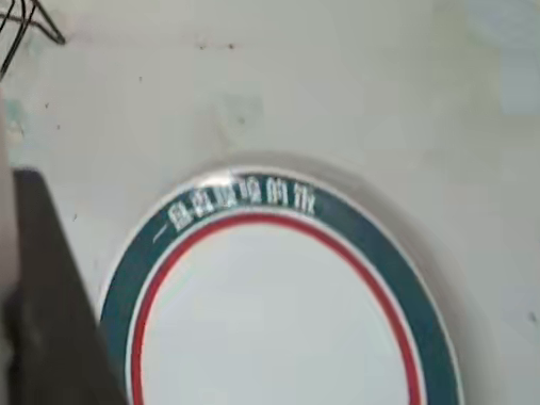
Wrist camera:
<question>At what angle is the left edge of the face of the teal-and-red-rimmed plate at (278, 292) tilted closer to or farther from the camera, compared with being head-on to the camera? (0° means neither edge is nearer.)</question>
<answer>Farther from the camera by 19 degrees</answer>
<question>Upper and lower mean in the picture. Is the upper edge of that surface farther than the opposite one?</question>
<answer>Yes</answer>
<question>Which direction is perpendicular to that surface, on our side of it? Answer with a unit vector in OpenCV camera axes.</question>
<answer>(-0.31, -0.43, -0.85)</answer>
